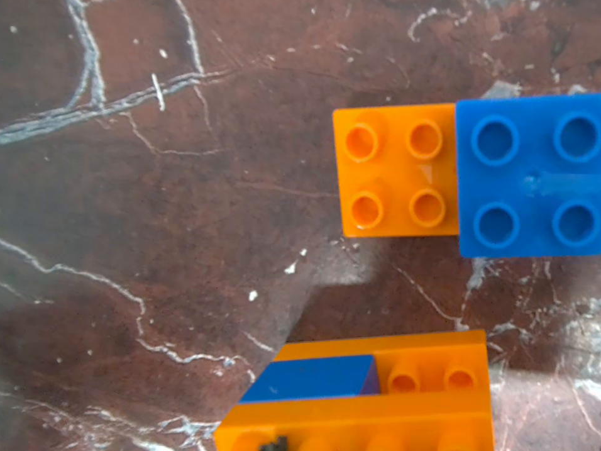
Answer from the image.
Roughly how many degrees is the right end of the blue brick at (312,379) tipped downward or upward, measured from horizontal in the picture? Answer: 6 degrees up
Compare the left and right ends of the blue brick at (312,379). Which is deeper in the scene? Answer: Left
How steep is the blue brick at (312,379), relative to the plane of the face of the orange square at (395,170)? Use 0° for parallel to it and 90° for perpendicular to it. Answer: 6 degrees
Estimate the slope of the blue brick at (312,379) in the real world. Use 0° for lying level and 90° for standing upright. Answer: 4 degrees
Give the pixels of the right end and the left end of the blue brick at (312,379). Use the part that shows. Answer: (379,373) and (240,387)
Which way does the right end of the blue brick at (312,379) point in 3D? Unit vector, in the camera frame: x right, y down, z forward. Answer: (0.94, -0.10, -0.33)
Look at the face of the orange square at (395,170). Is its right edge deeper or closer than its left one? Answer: Closer
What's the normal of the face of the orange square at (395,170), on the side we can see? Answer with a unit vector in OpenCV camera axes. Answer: (-0.40, 0.22, -0.89)
